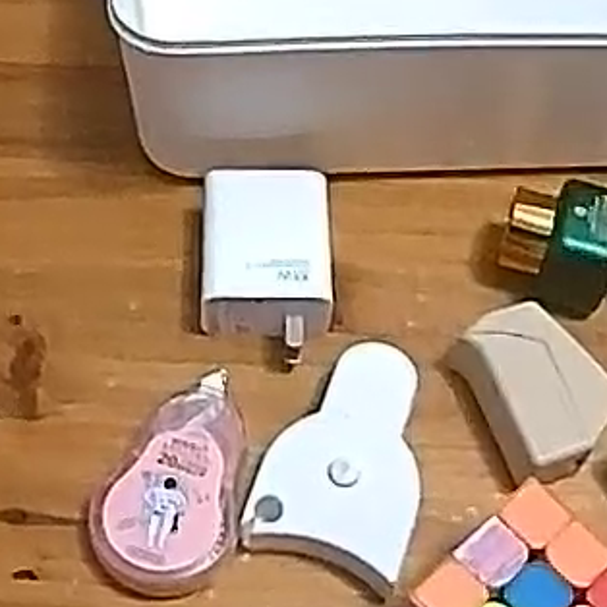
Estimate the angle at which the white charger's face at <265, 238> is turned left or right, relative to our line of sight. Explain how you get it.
Normal (right, down, forward): (0.07, -0.51, -0.86)
Result: Right by 3°
